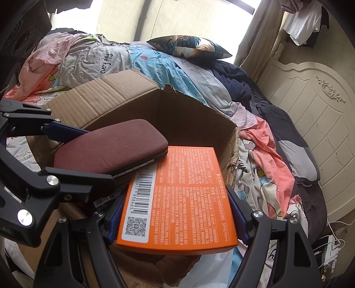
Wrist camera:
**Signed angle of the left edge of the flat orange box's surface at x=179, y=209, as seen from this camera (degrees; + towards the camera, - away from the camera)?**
4

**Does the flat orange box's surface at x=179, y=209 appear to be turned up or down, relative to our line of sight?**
Up

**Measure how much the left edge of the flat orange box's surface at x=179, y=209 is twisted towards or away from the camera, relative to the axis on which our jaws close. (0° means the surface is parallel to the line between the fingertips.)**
3 degrees towards the camera

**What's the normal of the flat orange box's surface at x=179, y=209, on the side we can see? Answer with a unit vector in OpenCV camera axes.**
(0.06, -0.80, -0.59)

